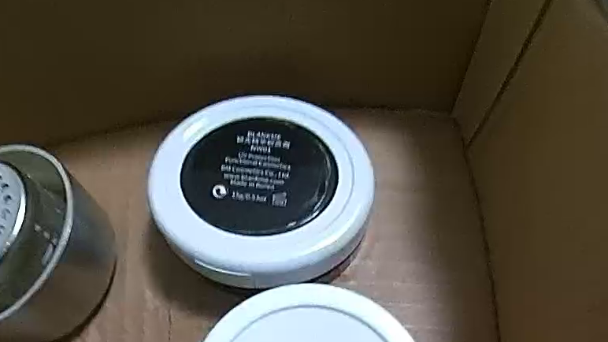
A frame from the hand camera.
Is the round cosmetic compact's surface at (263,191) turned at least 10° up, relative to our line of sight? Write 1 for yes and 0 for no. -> 1
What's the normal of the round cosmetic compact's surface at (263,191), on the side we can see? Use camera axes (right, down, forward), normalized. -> (0.01, -0.57, -0.82)
